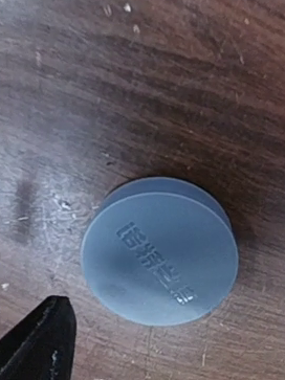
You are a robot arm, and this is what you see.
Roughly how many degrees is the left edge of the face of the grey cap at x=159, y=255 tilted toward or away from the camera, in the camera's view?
Away by 3°
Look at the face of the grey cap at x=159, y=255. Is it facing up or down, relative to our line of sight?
Down
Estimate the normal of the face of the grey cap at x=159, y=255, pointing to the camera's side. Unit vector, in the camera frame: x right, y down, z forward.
x=-0.09, y=0.29, z=-0.95
